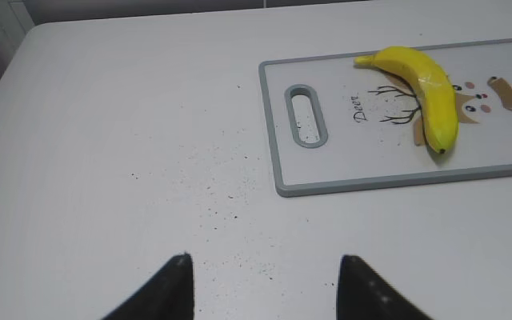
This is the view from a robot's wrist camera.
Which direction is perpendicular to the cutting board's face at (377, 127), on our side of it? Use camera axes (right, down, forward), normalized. x=-0.05, y=-0.66, z=-0.75
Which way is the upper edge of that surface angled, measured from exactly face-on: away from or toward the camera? Away.
